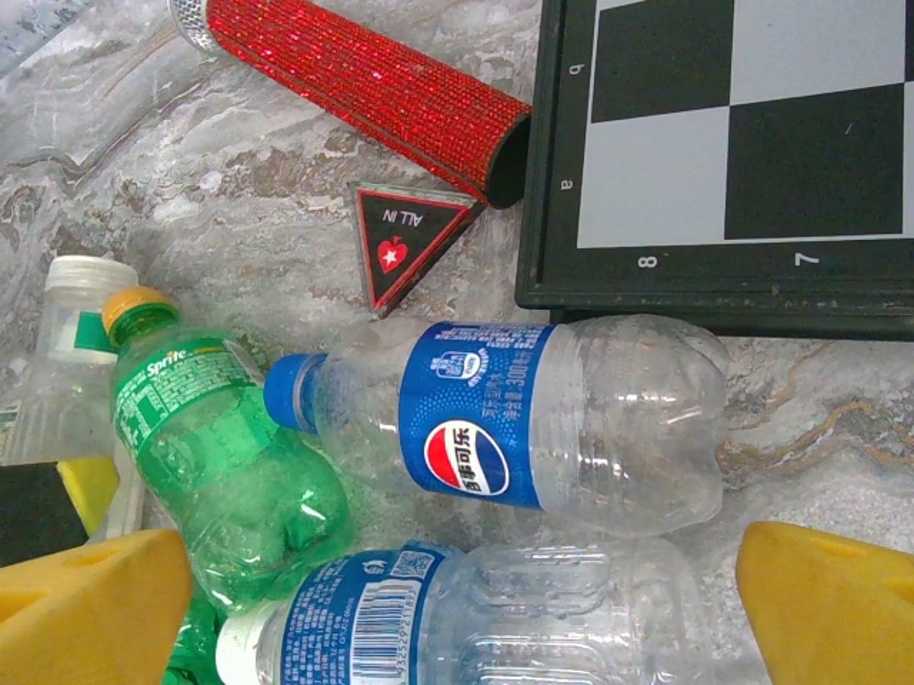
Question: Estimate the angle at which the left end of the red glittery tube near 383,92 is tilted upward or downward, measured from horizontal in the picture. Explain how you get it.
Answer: Ends: left 202,3; right 536,167
Result: 26° upward.

